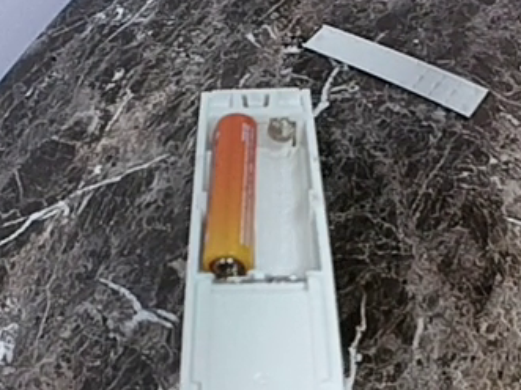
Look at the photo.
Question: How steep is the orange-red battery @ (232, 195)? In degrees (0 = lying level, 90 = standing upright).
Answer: 7 degrees

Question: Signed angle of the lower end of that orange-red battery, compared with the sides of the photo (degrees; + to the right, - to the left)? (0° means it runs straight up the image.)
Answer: -5

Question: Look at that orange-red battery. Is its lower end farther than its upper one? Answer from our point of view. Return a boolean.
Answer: false

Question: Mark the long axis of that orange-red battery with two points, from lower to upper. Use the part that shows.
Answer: (225, 276) and (239, 114)

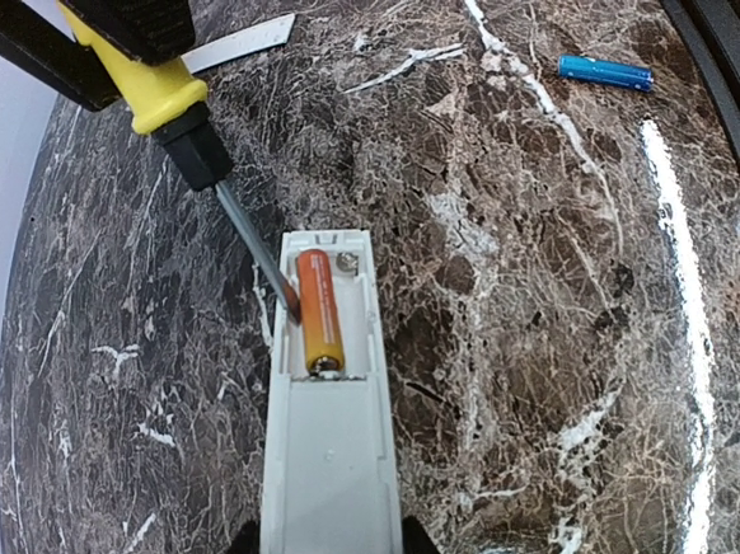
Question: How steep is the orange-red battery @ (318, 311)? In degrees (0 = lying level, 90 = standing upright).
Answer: 20 degrees

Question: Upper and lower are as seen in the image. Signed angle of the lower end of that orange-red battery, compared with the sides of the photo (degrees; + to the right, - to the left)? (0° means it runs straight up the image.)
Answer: 8

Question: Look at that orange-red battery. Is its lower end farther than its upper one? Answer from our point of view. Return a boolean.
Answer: false

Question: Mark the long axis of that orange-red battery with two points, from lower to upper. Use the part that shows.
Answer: (327, 372) and (310, 250)

